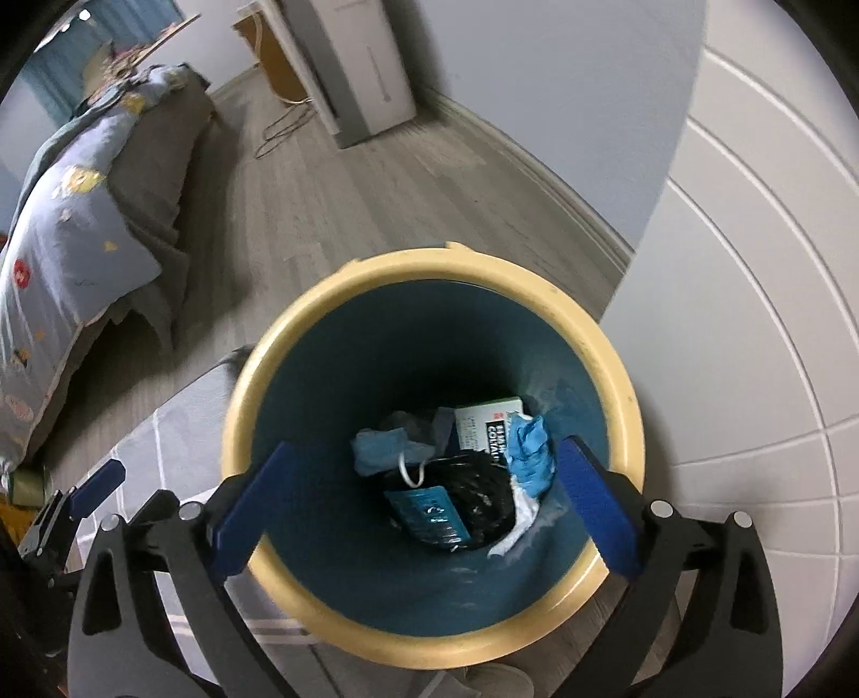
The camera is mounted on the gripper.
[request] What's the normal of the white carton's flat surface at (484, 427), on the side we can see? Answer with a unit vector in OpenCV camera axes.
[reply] [-0.26, -0.05, -0.96]
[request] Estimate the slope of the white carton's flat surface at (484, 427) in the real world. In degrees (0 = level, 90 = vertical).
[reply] 19°
